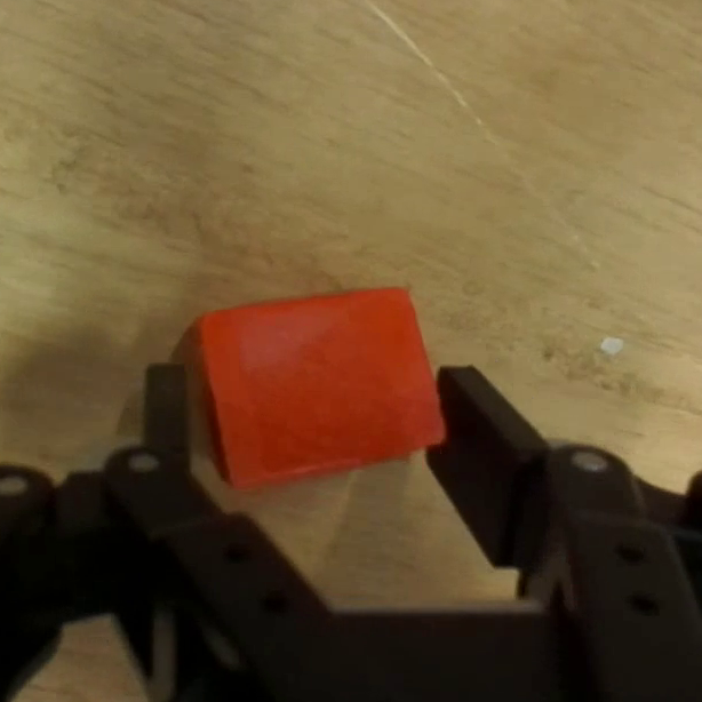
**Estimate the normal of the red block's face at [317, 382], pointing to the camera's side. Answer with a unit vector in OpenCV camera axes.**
[0.31, -0.15, -0.94]

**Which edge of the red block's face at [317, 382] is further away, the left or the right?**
right

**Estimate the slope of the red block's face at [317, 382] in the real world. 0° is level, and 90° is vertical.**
23°

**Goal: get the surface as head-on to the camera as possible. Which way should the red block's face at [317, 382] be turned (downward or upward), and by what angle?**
turn it down by 7°

